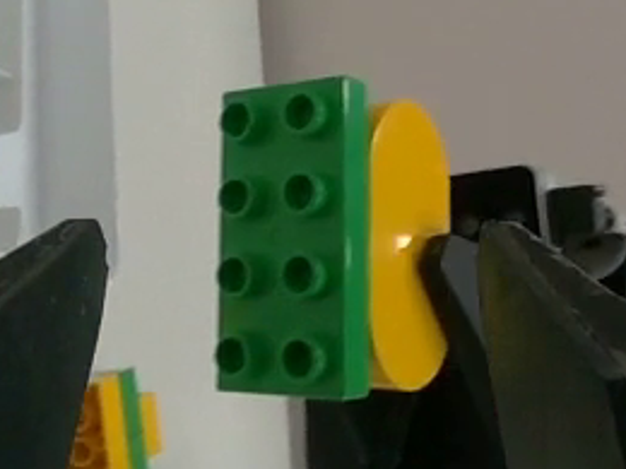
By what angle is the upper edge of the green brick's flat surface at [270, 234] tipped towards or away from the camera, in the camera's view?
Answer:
4° away from the camera.
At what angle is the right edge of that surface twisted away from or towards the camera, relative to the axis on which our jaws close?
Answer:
25° towards the camera.
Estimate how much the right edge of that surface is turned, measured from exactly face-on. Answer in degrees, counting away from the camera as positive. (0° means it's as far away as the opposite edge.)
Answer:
-29
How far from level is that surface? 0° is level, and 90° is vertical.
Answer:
78°.
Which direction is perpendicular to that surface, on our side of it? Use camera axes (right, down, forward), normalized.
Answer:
[-0.45, -0.06, -0.89]
